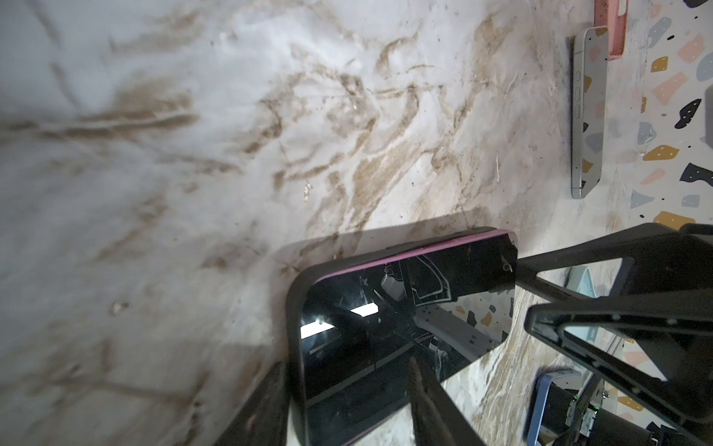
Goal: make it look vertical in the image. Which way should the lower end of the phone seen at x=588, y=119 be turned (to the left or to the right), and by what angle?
turn it 1 degree right

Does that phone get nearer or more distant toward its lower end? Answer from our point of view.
more distant

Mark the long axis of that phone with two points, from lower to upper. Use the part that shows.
x=587, y=198 and x=589, y=28

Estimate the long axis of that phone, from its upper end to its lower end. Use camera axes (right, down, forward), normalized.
[0.30, 0.91, 0.30]

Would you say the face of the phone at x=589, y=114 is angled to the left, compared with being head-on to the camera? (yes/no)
no

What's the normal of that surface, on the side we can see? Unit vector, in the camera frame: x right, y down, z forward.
[0.55, 0.10, -0.83]

